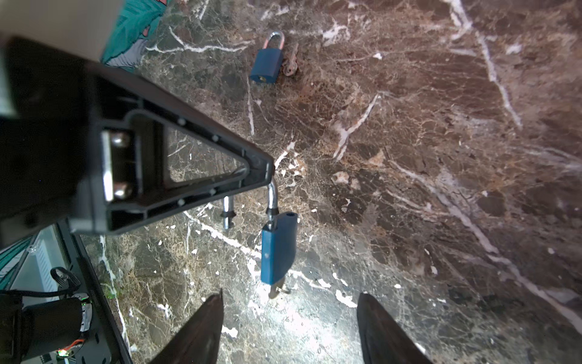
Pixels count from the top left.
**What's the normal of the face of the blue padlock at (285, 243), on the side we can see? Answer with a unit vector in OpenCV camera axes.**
(0.89, 0.06, -0.46)

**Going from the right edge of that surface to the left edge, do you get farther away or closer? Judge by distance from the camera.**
Closer.

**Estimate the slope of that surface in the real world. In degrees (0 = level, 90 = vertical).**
88 degrees.

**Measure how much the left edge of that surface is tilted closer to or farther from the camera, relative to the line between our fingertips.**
Closer to the camera by 61 degrees.

